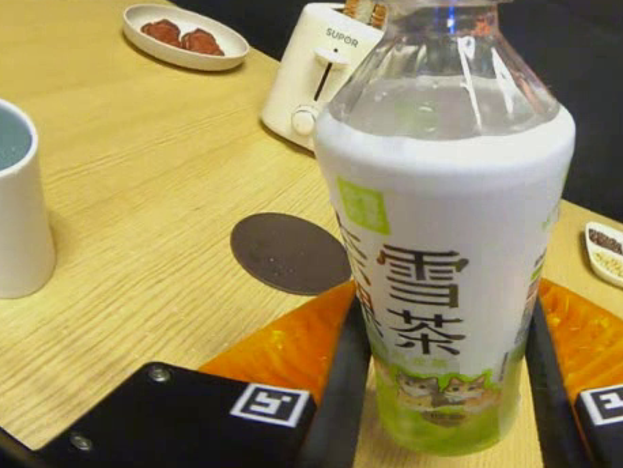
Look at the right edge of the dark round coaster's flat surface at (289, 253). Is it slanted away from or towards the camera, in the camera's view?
away from the camera
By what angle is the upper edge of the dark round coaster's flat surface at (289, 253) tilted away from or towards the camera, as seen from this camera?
37° away from the camera
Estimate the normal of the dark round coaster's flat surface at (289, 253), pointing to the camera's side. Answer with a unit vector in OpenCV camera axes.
x=0.21, y=-0.64, z=-0.74
